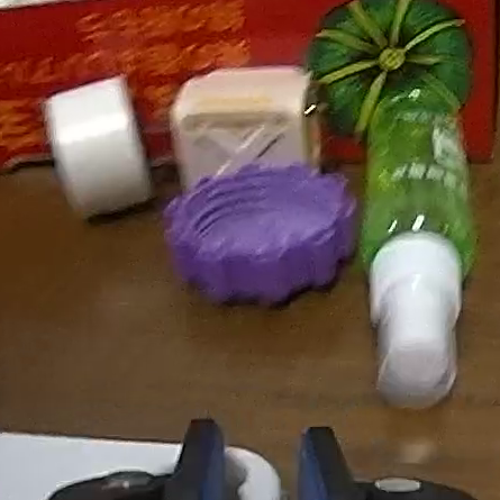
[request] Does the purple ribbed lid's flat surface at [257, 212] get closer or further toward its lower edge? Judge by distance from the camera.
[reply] closer
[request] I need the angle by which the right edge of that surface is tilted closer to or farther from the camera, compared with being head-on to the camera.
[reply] 8 degrees closer
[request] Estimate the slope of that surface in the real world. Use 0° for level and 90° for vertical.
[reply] 9 degrees
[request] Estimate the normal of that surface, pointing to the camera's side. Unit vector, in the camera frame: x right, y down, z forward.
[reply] x=-0.10, y=-0.75, z=-0.66
